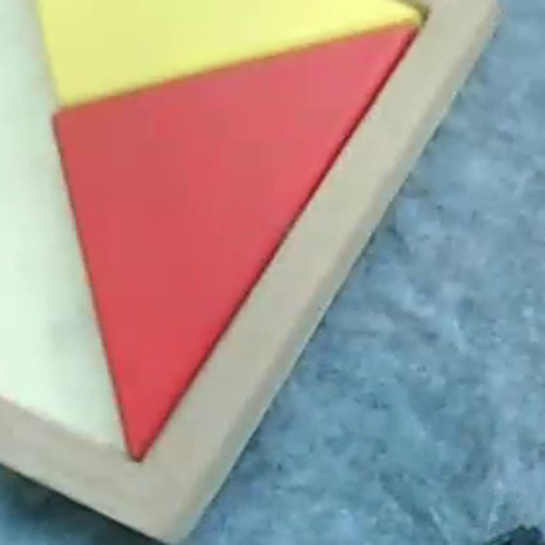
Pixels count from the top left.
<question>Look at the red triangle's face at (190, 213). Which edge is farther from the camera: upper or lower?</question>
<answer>The upper edge</answer>
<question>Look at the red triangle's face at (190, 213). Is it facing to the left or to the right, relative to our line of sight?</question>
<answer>To the left</answer>
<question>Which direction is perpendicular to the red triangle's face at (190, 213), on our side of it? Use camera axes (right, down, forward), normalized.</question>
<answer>(-0.30, -0.39, -0.87)</answer>
